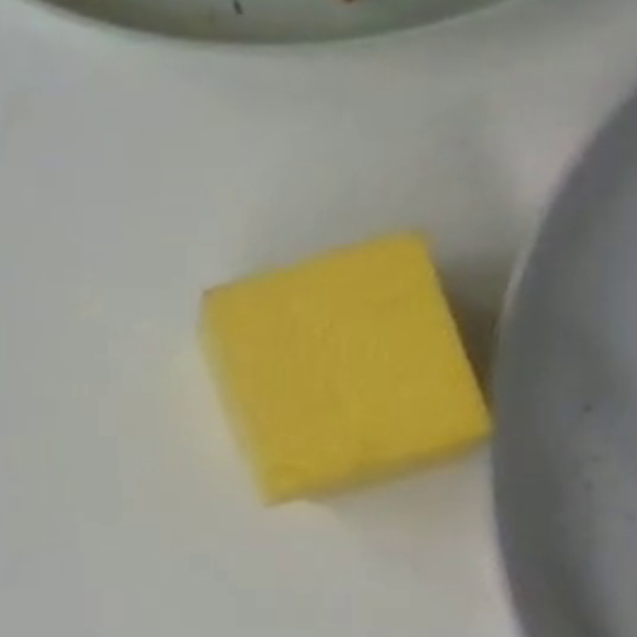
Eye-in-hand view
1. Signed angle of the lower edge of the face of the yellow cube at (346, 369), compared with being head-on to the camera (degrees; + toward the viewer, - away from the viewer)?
10
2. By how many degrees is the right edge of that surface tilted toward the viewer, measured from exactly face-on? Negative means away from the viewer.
-4
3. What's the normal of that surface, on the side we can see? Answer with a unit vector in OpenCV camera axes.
(0.06, -0.19, -0.98)
